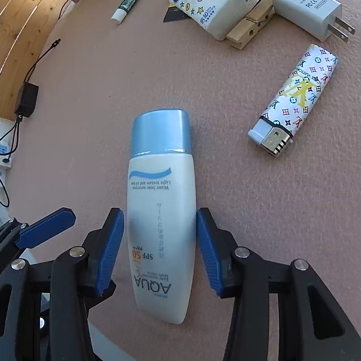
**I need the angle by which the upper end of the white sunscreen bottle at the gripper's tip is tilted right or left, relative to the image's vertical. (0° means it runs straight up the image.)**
1 degree left

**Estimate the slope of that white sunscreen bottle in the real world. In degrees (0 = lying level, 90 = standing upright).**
4 degrees

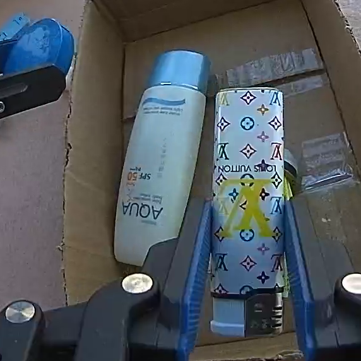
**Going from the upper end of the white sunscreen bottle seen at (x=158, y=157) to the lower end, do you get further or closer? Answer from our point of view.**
Closer

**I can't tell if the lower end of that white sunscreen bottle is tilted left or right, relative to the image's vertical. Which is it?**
Left

